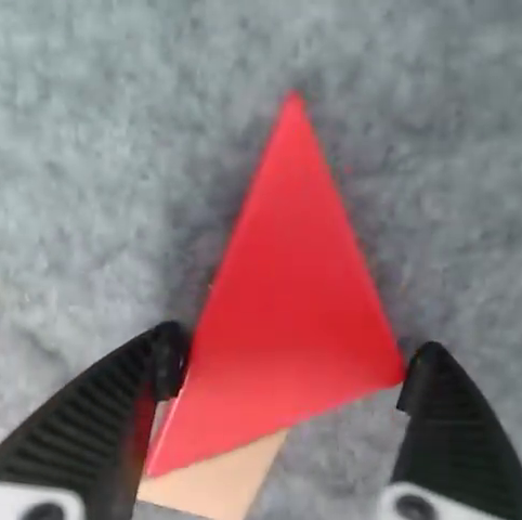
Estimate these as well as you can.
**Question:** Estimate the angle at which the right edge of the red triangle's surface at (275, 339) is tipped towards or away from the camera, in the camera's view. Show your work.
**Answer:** Normal (right, down, forward): x=0.07, y=0.35, z=-0.94
Result: 6 degrees away

